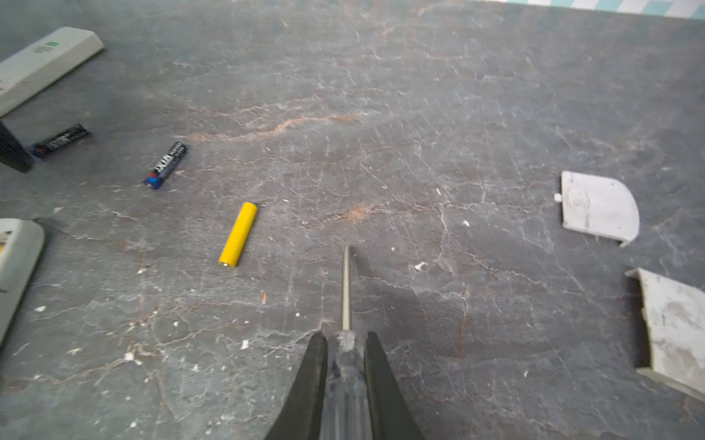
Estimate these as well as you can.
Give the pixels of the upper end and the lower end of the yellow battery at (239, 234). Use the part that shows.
(251, 203) and (226, 266)

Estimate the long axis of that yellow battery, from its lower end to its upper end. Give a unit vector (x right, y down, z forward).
x=0.15, y=-0.86, z=0.48

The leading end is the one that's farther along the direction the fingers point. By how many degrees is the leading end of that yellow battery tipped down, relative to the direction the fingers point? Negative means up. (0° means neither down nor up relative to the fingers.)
-32

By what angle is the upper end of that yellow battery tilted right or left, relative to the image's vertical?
right by 22°

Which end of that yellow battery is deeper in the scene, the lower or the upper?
upper

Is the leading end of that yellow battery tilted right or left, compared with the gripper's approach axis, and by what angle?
right by 11°

